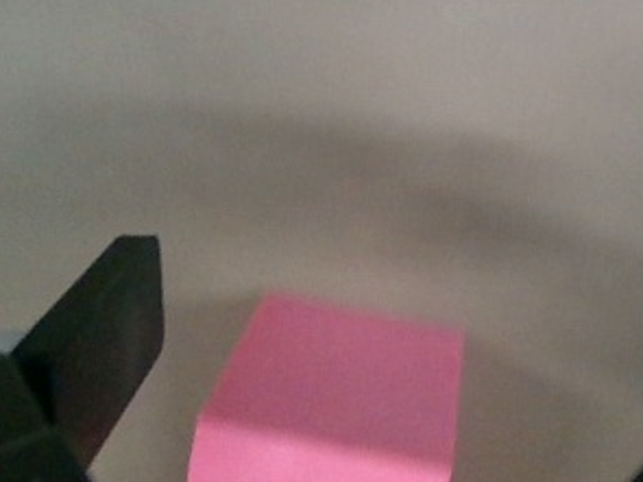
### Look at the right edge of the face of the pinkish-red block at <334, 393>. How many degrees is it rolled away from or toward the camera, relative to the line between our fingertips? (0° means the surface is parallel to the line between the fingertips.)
away from the camera by 15 deg

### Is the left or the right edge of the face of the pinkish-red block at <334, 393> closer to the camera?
the left edge

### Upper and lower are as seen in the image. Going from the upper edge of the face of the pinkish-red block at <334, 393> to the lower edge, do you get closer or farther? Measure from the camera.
closer

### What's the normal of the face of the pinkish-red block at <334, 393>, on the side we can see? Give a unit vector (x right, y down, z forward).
[0.19, -0.87, -0.46]

